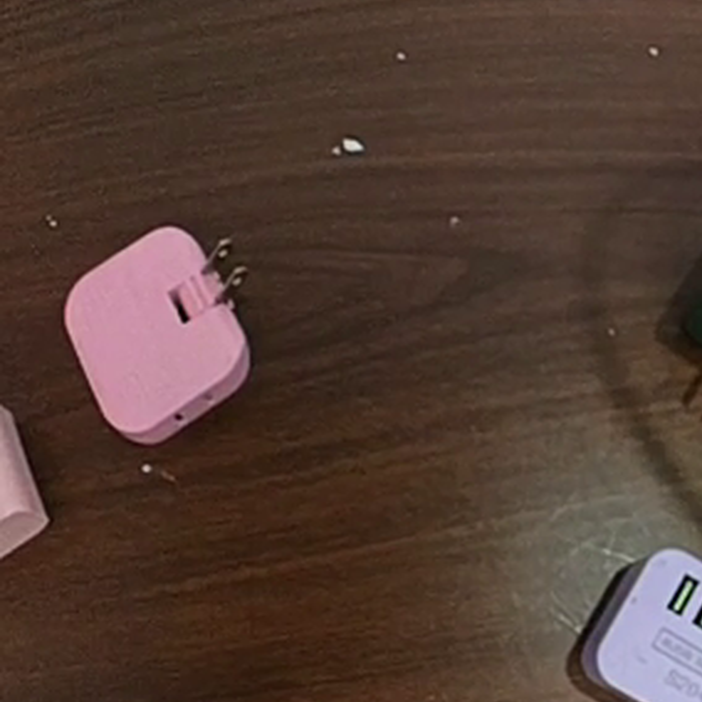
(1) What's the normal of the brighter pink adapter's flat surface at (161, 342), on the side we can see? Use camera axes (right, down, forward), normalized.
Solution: [-0.10, -0.34, -0.93]
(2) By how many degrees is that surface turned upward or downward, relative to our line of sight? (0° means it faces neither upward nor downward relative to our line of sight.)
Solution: up by 22 degrees
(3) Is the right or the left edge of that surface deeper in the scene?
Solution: left
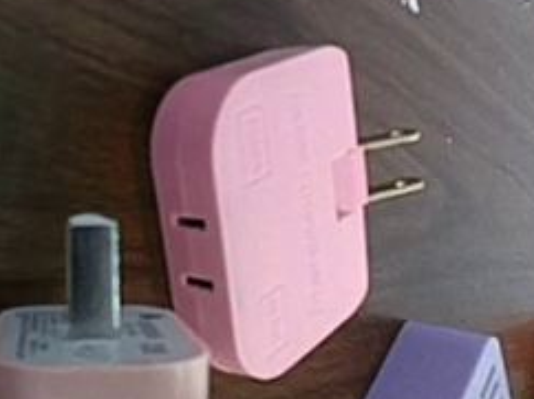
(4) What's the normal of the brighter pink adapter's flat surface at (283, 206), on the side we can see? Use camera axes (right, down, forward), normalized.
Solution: [0.81, 0.09, -0.57]
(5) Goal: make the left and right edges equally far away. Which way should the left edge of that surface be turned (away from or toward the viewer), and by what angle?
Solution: turn it away from the viewer by 56 degrees
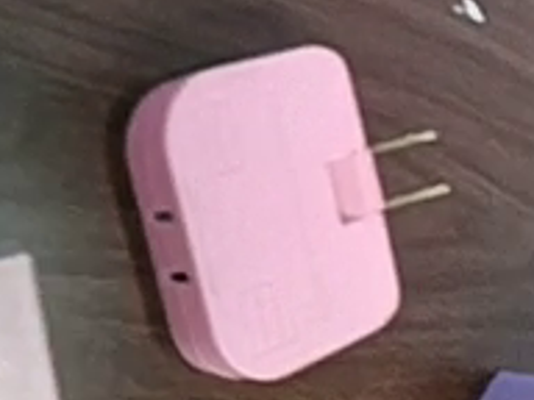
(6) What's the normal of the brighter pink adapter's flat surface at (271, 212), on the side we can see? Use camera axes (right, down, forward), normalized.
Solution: [0.63, -0.07, -0.77]
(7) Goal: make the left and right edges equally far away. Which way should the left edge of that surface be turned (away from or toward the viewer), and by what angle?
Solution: turn it away from the viewer by 40 degrees
